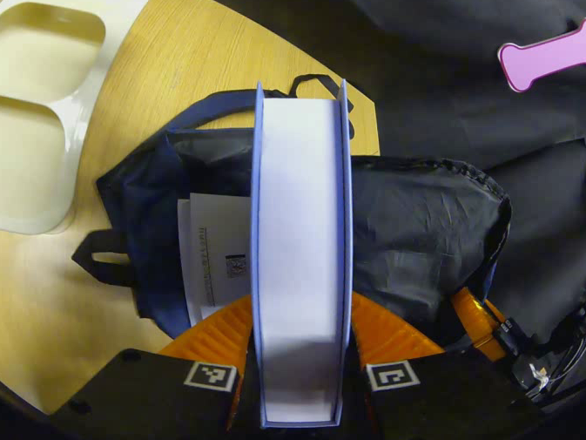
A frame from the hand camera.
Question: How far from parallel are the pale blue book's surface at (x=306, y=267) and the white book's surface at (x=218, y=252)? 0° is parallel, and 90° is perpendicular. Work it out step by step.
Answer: Normal (right, down, forward): [0.02, -0.05, -1.00]
Other normal: [0.65, -0.04, -0.76]
Result: 39°.

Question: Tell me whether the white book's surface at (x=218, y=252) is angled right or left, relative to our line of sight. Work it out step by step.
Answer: Normal (right, down, forward): [0.65, -0.04, -0.76]
Result: Right.

